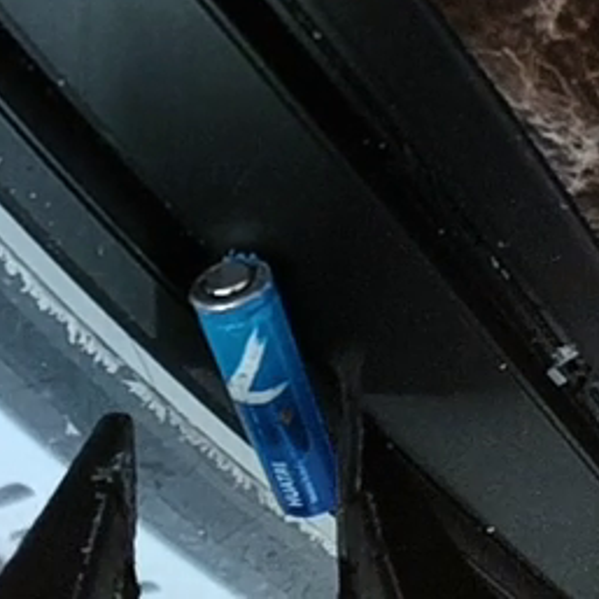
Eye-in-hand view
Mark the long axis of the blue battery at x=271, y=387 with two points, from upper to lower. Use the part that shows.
x=221, y=259 and x=322, y=515
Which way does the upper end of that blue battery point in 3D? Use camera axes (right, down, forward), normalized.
(-0.31, -0.87, -0.37)
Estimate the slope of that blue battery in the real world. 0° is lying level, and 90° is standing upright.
13 degrees.
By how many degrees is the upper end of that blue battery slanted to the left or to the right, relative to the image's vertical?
22 degrees to the left.
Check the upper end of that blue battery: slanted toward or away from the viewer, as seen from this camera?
Toward the viewer.
